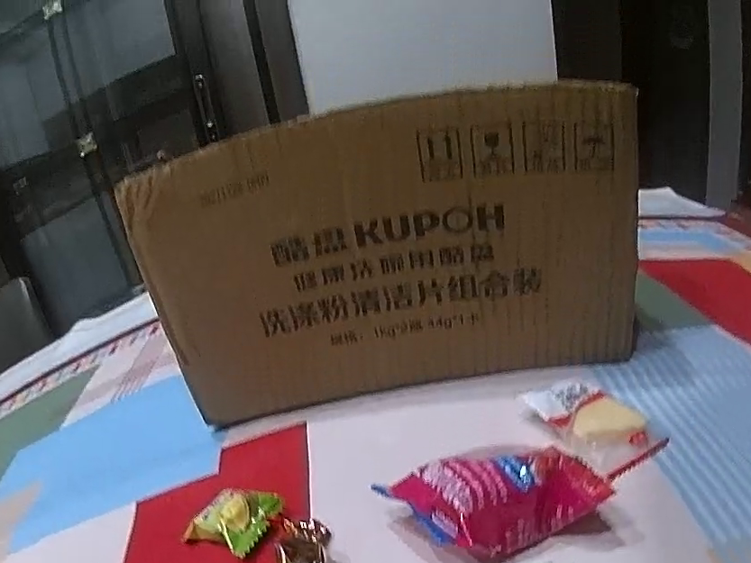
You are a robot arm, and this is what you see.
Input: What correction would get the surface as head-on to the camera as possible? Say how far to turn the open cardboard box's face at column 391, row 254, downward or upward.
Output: Turn it up by 18 degrees.
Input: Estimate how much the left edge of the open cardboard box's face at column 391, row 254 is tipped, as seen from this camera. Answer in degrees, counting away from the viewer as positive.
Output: 2
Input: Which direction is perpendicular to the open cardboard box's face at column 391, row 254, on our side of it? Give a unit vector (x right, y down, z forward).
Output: x=-0.05, y=0.35, z=-0.93
